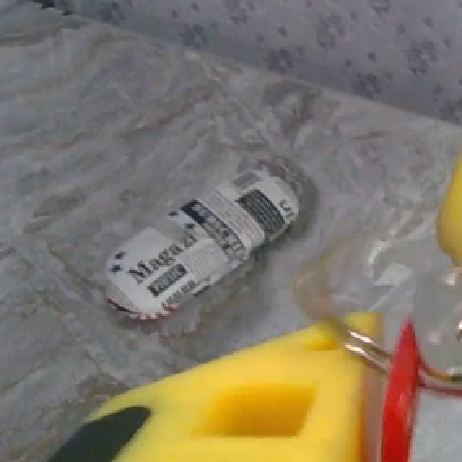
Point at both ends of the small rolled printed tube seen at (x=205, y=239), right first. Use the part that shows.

(x=290, y=183) and (x=110, y=302)

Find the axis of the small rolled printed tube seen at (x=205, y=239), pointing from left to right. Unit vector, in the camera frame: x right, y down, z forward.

x=0.74, y=-0.49, z=0.46

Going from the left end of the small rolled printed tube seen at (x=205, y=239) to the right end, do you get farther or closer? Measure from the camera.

Farther

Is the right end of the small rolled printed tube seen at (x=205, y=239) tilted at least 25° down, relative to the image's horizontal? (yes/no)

No

